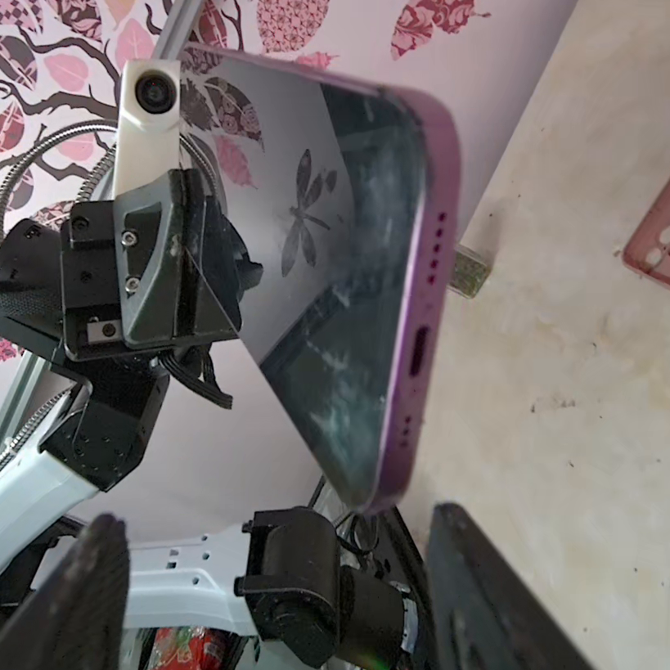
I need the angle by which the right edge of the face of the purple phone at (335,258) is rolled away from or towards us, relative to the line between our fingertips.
towards us by 68 degrees
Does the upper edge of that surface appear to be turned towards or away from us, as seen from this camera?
towards us
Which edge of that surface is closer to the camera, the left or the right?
the right edge
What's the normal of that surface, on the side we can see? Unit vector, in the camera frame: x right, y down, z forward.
x=-0.88, y=0.13, z=-0.46
